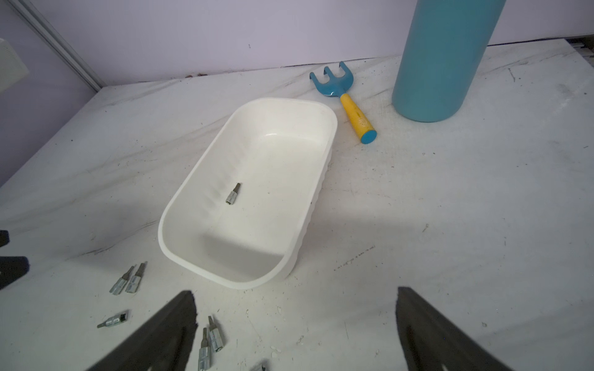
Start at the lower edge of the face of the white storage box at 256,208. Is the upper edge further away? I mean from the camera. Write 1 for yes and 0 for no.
1
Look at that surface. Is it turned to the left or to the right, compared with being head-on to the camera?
To the left
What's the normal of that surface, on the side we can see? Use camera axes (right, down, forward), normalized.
x=-0.17, y=-0.55, z=-0.82
